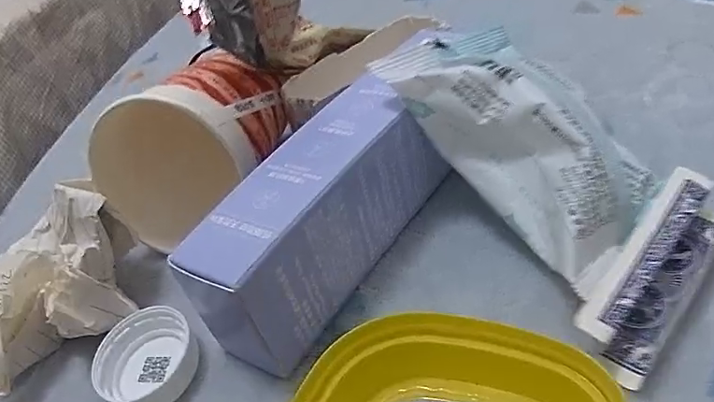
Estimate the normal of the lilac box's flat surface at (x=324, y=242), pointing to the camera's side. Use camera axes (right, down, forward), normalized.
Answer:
x=0.79, y=0.21, z=-0.58
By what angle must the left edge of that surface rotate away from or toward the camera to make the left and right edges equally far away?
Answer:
turn it away from the camera by 51°
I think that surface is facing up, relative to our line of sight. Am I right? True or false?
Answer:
false
